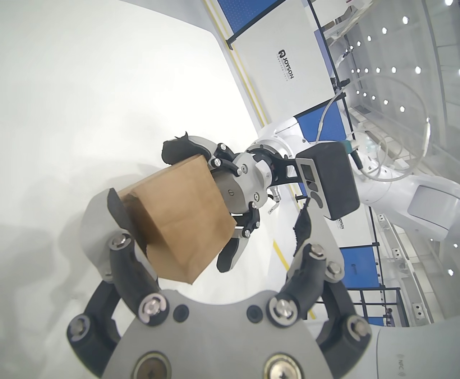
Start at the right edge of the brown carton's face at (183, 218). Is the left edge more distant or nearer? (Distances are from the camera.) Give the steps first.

Normal (right, down, forward): (0.75, -0.18, -0.64)
Result: Nearer

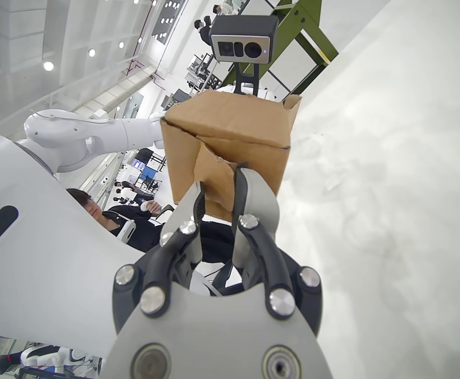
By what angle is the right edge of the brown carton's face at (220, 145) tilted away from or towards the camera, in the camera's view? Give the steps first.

Normal (right, down, forward): (-0.20, 0.52, -0.83)
Result: Towards by 15°

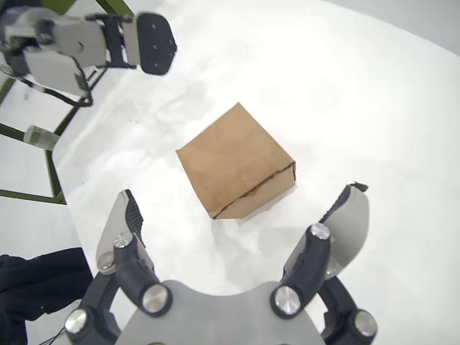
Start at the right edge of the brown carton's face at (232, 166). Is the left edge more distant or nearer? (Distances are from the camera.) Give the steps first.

Normal (right, down, forward): (-0.35, -0.25, -0.90)
Result: More distant

